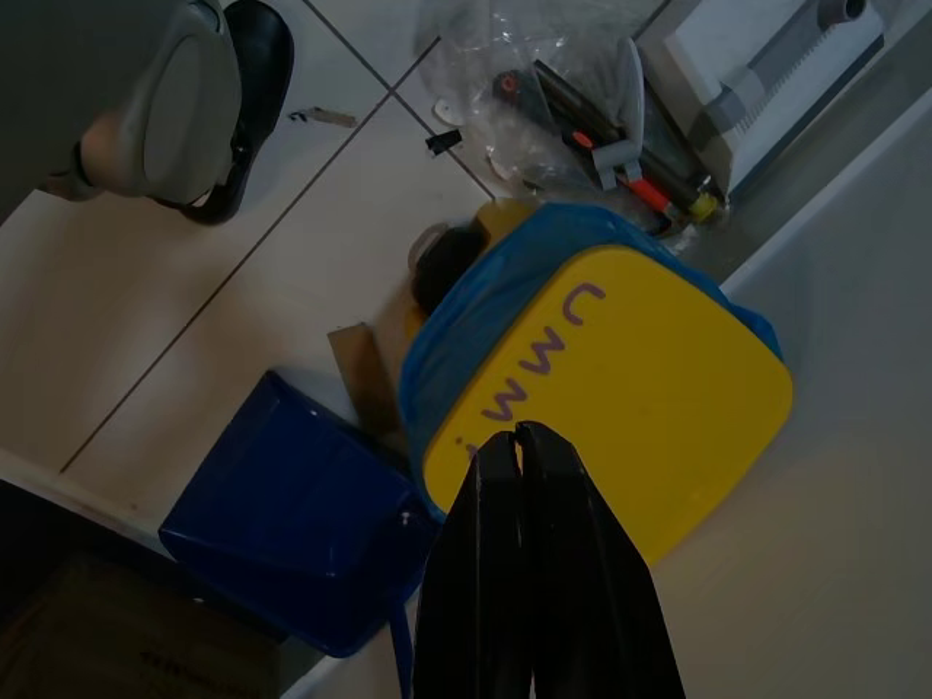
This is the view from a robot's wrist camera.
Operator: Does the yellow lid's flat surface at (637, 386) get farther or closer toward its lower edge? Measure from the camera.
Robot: Farther.
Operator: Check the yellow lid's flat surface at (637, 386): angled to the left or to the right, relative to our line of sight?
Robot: Right.
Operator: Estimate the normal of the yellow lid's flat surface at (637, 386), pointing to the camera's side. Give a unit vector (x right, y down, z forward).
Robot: [0.15, 0.41, -0.90]
